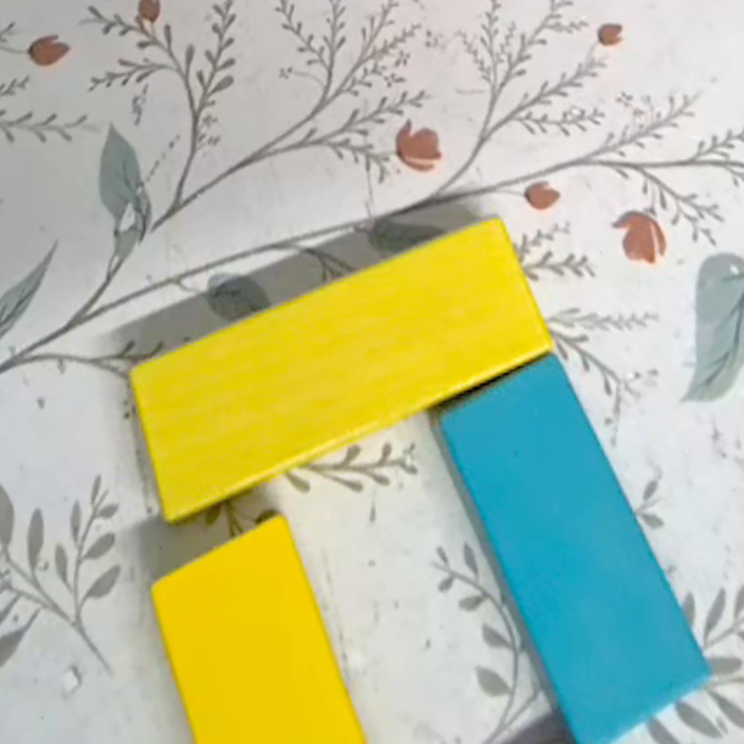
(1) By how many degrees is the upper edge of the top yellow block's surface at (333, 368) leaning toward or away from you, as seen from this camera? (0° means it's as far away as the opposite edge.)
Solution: 5 deg away
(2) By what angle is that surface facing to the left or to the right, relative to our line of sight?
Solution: 3 deg right
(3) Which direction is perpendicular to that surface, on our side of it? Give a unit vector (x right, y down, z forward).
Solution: x=0.08, y=-0.09, z=-0.99
